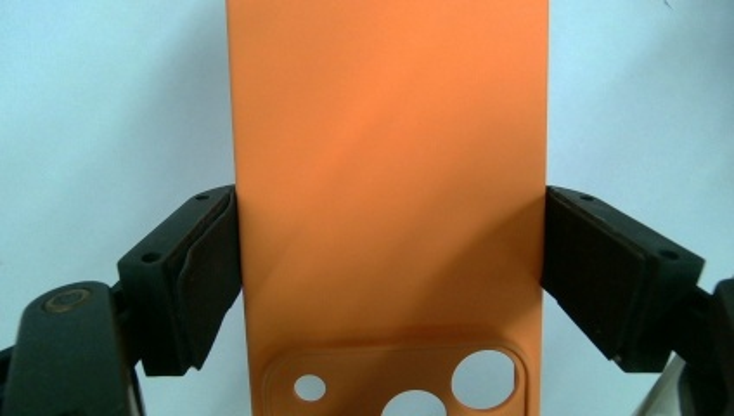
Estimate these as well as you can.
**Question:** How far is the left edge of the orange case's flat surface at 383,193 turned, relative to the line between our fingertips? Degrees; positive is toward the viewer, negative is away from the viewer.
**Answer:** 2

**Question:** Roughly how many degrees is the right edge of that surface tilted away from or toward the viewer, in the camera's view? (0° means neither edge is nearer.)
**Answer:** 4 degrees away

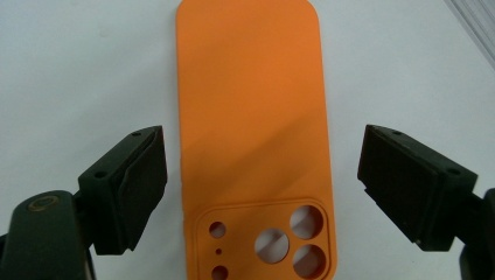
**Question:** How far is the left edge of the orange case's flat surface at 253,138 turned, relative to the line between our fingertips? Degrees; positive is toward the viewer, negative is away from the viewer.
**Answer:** 8

